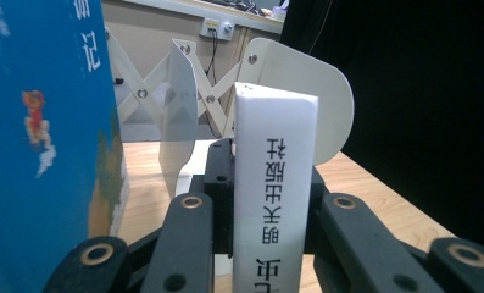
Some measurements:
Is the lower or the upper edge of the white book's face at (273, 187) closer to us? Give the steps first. Normal (right, down, forward): x=0.05, y=0.25, z=-0.97
Result: upper
